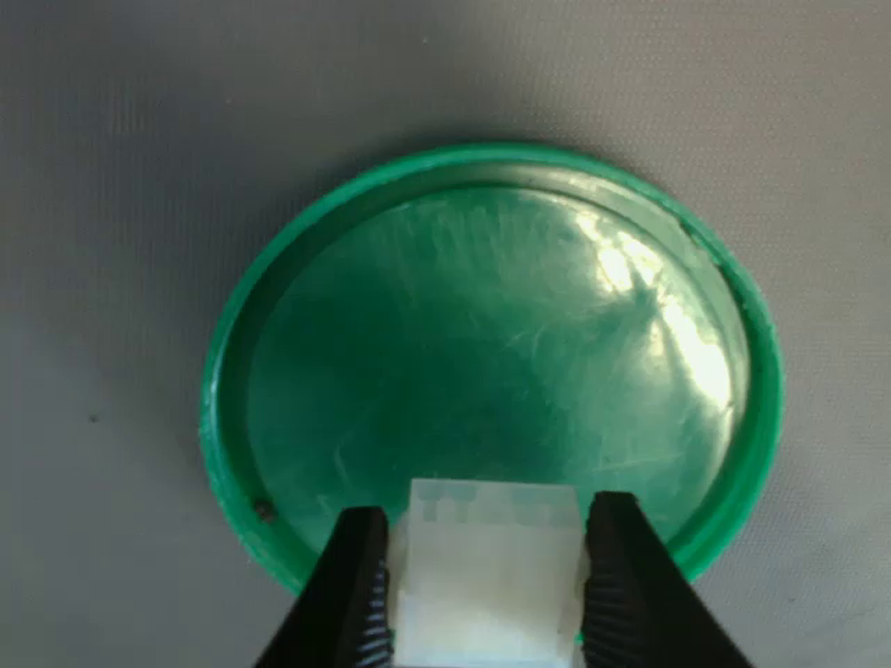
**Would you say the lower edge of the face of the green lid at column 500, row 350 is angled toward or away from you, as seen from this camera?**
away

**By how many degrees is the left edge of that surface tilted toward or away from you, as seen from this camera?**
3° toward

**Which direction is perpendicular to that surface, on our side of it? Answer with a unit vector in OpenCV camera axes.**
x=-0.01, y=0.38, z=-0.92

